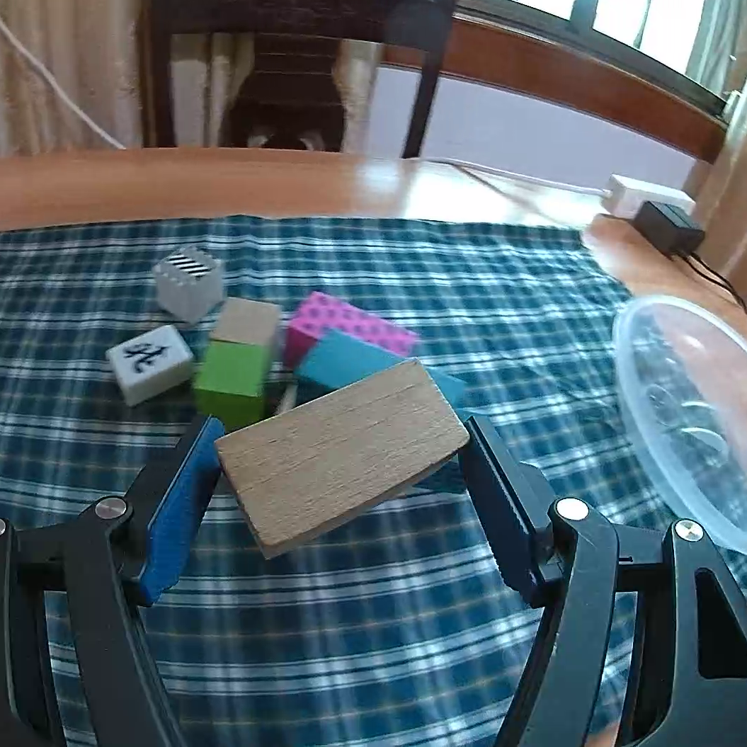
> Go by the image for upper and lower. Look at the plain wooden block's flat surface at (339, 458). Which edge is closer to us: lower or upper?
Lower.
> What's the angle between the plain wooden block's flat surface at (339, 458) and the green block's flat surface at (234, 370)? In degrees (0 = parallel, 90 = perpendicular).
9 degrees.
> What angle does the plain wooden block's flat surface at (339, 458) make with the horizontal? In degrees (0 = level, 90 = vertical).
10 degrees.
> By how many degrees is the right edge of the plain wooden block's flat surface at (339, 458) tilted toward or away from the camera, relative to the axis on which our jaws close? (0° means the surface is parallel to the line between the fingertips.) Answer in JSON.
{"direction": "away", "degrees": 8}
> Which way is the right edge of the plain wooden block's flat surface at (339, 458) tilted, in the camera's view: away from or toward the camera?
Away.
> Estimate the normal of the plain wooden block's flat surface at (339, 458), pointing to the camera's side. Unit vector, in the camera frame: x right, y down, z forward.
(0.21, -0.48, -0.85)
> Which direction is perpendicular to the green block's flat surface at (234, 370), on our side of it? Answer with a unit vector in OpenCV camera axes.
(0.16, -0.61, -0.78)
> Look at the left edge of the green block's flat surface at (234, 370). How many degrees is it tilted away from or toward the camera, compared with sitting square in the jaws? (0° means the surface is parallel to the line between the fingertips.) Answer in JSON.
{"direction": "toward", "degrees": 5}
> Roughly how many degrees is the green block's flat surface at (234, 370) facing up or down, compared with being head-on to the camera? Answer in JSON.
{"direction": "up", "degrees": 38}
